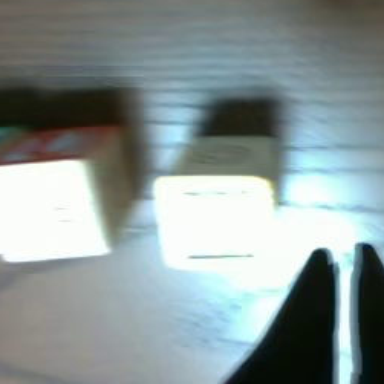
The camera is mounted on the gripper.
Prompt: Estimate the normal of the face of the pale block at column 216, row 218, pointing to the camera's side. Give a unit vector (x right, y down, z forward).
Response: x=-0.24, y=0.42, z=-0.87

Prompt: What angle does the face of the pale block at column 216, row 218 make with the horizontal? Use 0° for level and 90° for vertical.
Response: 2 deg

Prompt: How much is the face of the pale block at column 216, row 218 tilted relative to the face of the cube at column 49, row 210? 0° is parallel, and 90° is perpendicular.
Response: 2 deg

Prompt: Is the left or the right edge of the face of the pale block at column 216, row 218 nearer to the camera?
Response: the right edge

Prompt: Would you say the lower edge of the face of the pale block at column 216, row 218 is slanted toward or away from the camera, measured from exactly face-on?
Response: away from the camera

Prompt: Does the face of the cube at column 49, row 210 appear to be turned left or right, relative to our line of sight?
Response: left

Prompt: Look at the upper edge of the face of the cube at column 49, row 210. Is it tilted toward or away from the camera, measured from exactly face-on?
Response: toward the camera

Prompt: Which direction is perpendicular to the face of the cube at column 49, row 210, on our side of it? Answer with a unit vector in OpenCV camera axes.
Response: x=-0.21, y=0.44, z=-0.87

